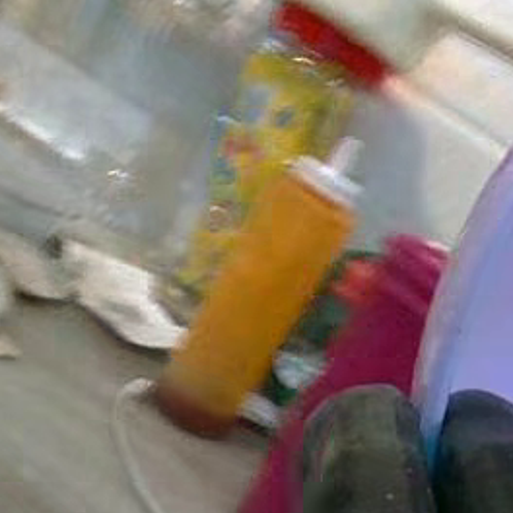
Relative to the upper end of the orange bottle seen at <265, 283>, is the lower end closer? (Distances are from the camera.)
nope
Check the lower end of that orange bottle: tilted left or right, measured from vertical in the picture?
left
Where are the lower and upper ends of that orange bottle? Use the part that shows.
<181, 426> and <351, 137>
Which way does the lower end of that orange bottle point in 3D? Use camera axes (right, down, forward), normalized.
[-0.50, 0.86, 0.12]
